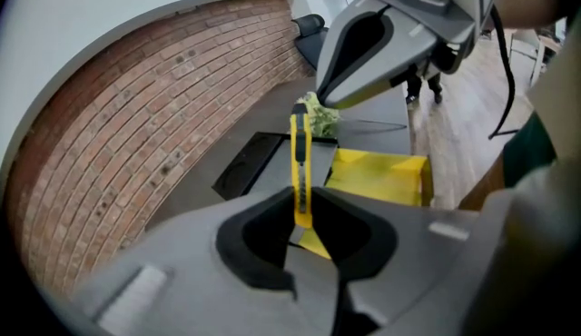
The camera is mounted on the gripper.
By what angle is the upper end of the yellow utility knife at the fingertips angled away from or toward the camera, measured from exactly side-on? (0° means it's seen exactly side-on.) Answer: 14 degrees toward the camera.
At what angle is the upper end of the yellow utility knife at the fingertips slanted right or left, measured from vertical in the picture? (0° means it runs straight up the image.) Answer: 2 degrees left.
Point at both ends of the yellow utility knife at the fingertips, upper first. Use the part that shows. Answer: <299, 103> and <304, 227>
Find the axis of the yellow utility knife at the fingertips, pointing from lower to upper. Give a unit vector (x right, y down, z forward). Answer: x=-0.04, y=-0.97, z=-0.23
